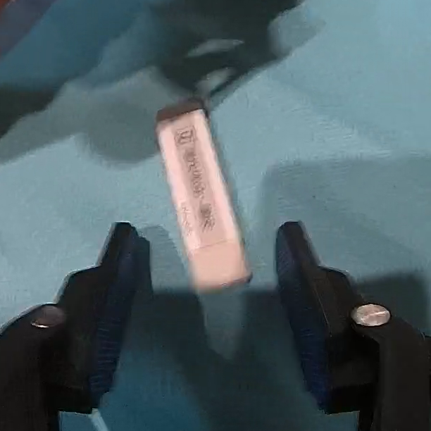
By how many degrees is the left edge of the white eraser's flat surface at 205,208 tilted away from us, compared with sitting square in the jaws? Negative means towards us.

8

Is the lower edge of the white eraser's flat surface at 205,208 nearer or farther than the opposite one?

Nearer

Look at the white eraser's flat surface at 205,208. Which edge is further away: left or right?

Left

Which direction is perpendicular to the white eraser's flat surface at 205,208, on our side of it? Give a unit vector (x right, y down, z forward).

(-0.12, -0.23, -0.97)

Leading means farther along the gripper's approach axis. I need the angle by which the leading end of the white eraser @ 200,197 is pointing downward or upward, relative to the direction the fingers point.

47 deg up

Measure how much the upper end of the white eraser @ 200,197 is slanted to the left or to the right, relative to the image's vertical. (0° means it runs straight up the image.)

16 deg left

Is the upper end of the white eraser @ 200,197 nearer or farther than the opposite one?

Farther

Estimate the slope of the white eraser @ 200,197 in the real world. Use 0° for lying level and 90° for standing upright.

3 deg

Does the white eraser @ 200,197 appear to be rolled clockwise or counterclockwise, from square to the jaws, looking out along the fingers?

CCW

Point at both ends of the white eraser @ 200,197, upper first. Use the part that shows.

174,106 and 226,288

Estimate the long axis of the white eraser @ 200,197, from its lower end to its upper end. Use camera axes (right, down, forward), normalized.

(-0.27, -0.93, 0.25)

